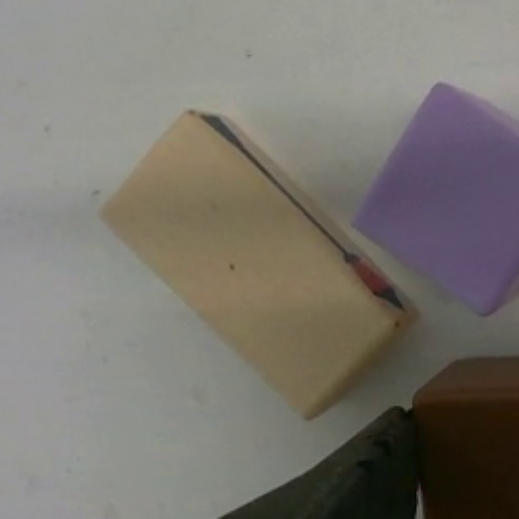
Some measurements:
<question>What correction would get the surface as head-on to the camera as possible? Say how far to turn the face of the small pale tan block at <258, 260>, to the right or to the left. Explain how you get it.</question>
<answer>Normal (right, down, forward): x=-0.46, y=0.09, z=-0.88
Result: turn it 28 degrees to the right</answer>
